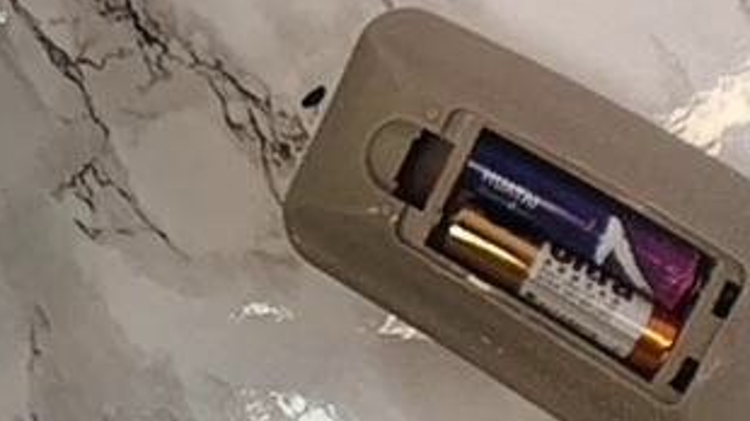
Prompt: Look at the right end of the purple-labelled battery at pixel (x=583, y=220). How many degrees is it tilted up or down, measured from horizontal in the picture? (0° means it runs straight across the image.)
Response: down by 28°

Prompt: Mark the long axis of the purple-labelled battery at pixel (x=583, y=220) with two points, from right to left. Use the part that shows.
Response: (x=696, y=283) and (x=469, y=160)

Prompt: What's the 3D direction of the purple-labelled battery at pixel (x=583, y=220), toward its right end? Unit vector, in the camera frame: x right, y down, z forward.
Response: x=0.86, y=0.45, z=-0.22

